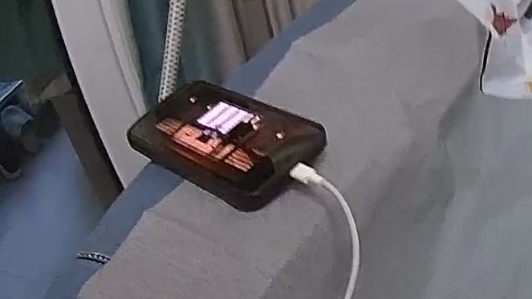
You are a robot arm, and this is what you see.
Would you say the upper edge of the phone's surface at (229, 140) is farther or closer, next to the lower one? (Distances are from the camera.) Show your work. Normal (right, down, forward): x=-0.25, y=-0.78, z=-0.57
Result: Farther
